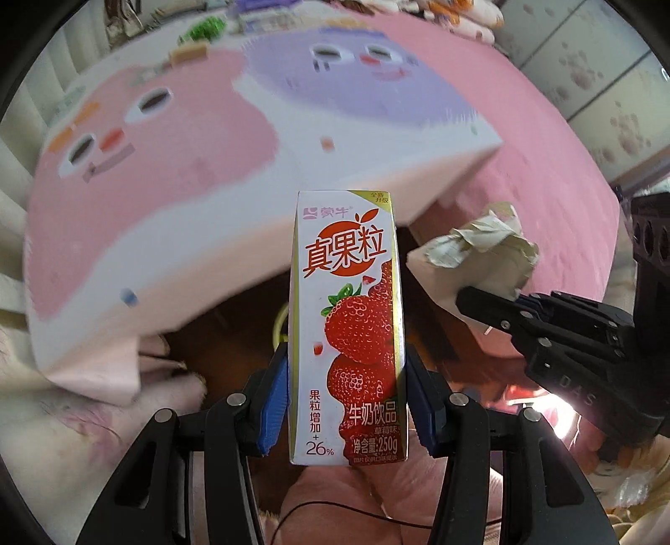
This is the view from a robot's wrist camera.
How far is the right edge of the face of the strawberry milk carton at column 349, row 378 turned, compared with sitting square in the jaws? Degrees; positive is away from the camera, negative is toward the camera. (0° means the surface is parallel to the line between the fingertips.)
2
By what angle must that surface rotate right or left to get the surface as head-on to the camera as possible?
turn it left by 3°
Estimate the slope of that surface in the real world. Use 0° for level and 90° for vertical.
13°
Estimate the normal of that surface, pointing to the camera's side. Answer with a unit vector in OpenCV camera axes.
(0.01, -0.37, -0.93)
